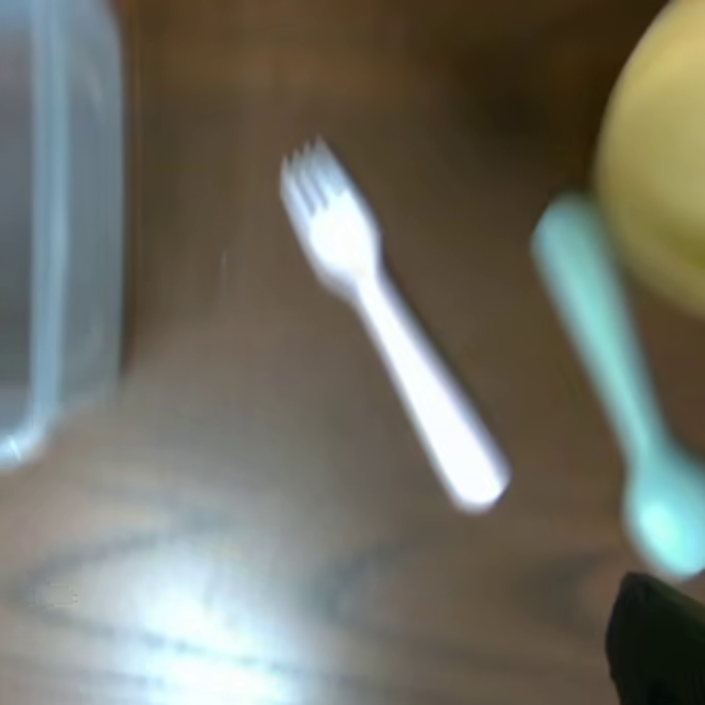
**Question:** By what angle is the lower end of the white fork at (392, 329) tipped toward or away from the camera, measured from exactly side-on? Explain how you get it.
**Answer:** Ends: lower (491, 506); upper (293, 155)
Axis, upper to lower (right, down, forward): [0.49, 0.87, 0.02]
Result: away by 1 deg

